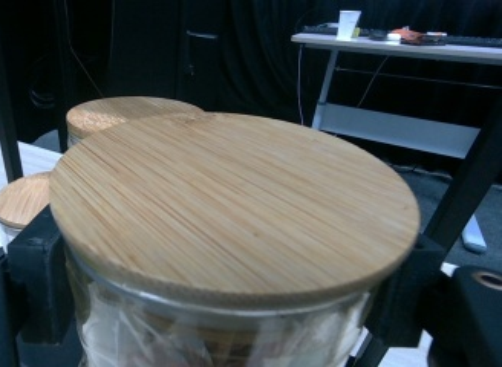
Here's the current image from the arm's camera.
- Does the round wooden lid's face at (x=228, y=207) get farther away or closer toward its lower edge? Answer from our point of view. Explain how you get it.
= Normal (right, down, forward): (0.15, -0.84, -0.53)
Result: closer
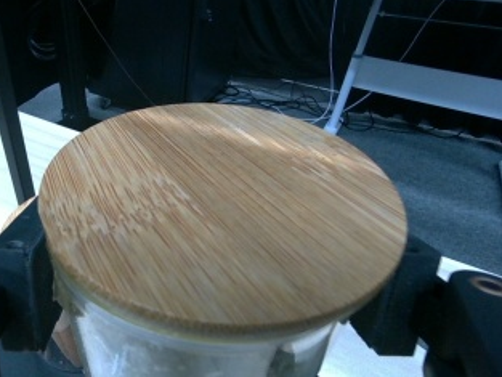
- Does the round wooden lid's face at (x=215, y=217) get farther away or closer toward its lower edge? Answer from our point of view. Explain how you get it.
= Normal (right, down, forward): (0.16, -0.77, -0.62)
Result: closer
